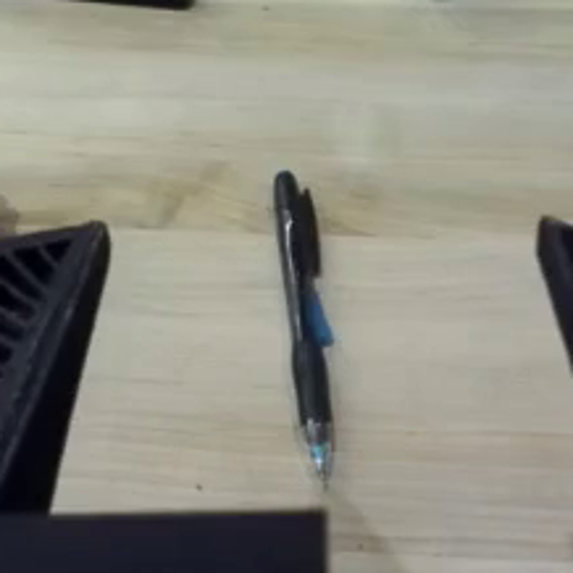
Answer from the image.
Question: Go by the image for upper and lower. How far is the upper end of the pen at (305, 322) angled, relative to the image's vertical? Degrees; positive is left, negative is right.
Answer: 6

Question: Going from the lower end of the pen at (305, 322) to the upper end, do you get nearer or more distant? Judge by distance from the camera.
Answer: More distant.

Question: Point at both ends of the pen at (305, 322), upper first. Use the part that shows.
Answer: (290, 171) and (321, 482)

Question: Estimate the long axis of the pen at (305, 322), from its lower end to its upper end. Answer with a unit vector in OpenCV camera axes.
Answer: [-0.07, -0.75, 0.66]

